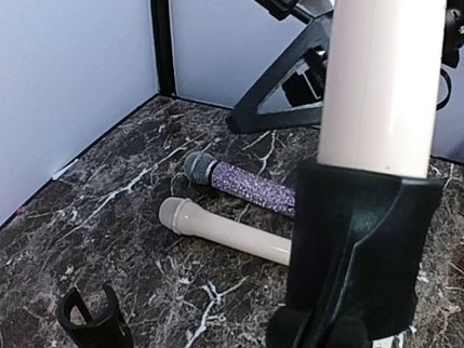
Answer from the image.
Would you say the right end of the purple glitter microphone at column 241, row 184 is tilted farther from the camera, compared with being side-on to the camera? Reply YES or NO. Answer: NO
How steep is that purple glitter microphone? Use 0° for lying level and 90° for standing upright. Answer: 4°
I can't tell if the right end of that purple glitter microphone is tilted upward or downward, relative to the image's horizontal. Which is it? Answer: Down
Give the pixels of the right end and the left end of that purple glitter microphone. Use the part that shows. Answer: column 297, row 206 and column 185, row 161
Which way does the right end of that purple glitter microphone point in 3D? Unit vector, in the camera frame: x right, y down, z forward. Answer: x=0.86, y=0.33, z=-0.39
